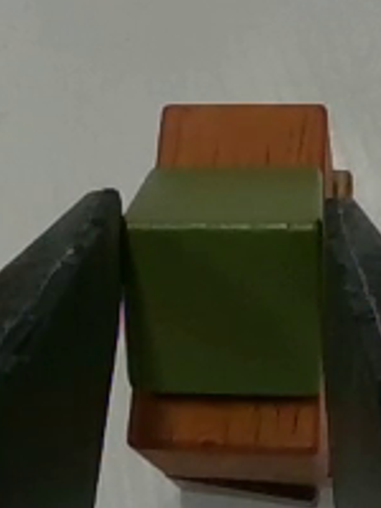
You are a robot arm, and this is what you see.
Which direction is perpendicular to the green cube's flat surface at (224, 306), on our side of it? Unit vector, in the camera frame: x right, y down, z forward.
x=-0.16, y=0.47, z=-0.87
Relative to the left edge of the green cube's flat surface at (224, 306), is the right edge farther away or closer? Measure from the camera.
Closer.
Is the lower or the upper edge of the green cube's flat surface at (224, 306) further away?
The lower edge.
